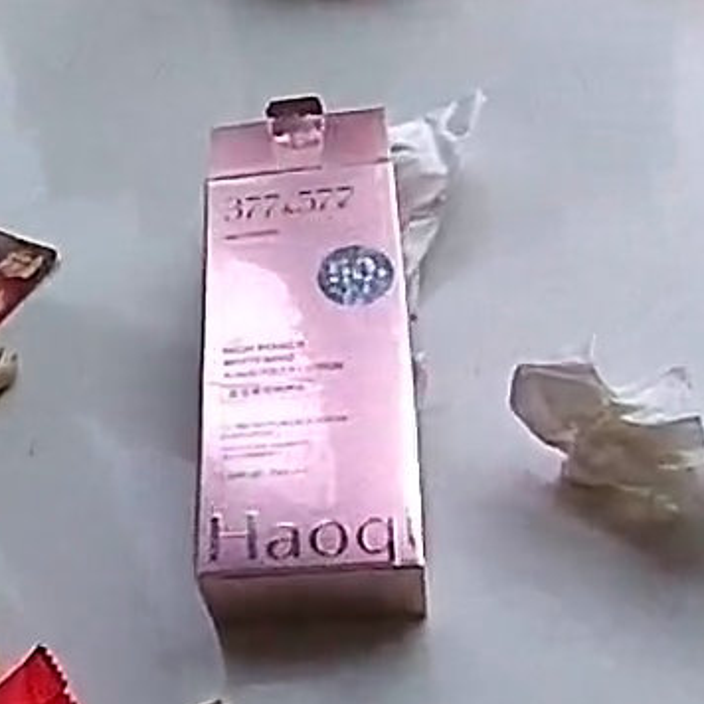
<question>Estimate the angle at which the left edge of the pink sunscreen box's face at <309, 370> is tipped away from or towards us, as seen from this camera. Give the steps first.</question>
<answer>Normal (right, down, forward): [-0.12, -0.56, -0.82]
Result: 10 degrees away.</answer>
